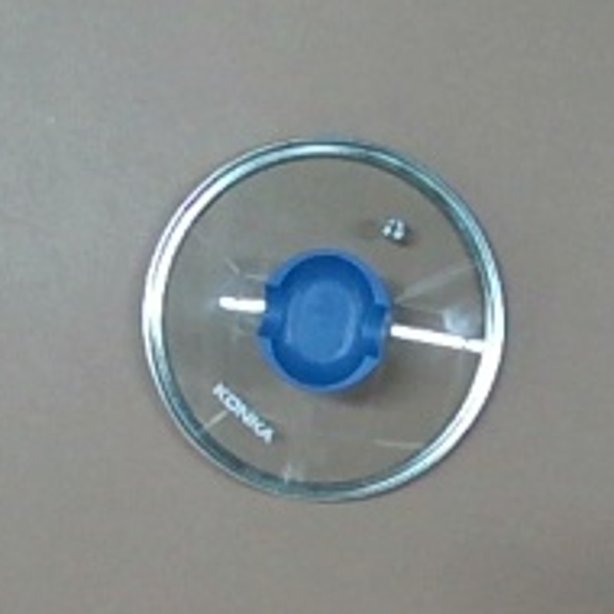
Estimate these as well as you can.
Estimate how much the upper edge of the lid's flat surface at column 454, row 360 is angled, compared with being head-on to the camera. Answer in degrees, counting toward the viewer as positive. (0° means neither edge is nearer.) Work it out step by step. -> Normal (right, down, forward): x=0.00, y=-0.05, z=-1.00
Result: 0
